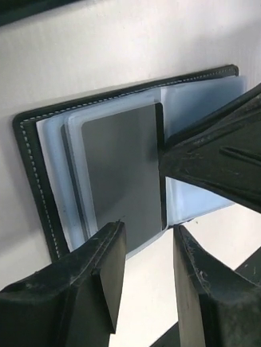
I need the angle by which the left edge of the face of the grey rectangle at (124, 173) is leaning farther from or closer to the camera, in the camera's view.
37 degrees closer

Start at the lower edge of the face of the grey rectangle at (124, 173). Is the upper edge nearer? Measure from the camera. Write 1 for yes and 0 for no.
1

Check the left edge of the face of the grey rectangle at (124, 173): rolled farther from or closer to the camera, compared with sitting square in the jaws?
Closer

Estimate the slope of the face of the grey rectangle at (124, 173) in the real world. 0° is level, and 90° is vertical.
1 degree

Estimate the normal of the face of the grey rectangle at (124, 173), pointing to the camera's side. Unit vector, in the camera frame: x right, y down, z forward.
[0.60, 0.28, -0.75]

